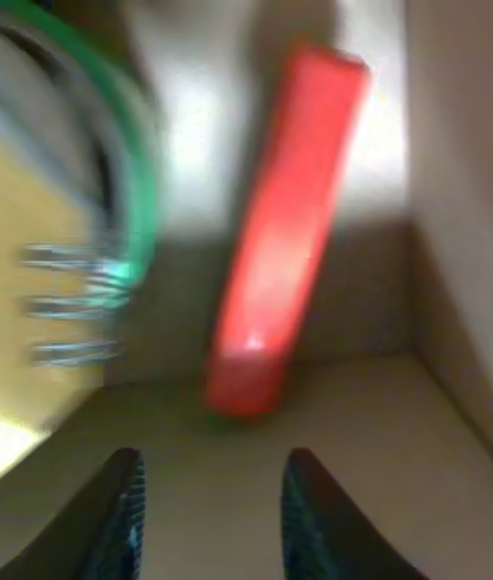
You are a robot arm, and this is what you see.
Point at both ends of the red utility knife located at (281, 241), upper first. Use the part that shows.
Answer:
(329, 51) and (236, 418)
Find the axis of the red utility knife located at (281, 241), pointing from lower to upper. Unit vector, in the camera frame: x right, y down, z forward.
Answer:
[0.23, -0.94, -0.25]
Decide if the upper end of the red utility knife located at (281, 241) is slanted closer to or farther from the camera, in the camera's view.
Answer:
closer
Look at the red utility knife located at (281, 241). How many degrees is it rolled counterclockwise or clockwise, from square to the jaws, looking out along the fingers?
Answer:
12° CW
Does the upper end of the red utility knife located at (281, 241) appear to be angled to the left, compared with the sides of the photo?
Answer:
nope
